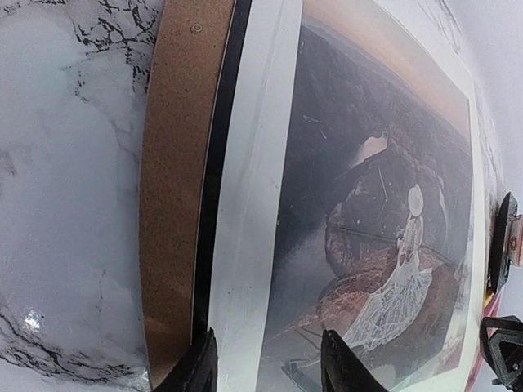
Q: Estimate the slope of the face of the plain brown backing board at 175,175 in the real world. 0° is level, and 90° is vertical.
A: 1°.
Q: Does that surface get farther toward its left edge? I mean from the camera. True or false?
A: False.
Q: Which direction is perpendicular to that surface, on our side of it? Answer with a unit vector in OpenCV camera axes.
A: [0.50, 0.04, -0.86]
